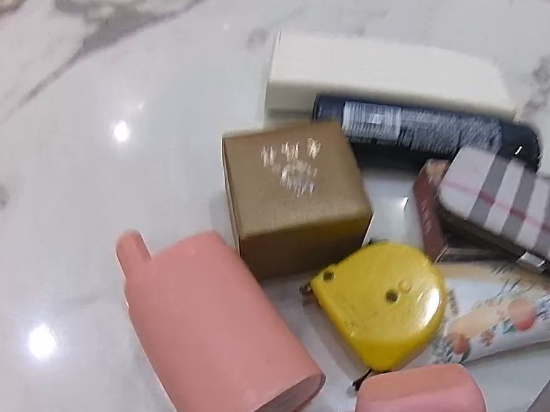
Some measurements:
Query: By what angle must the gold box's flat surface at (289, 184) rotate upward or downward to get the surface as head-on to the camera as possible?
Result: turn it 36 degrees down
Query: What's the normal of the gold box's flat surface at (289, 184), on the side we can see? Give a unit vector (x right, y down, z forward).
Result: [0.02, -0.55, -0.84]
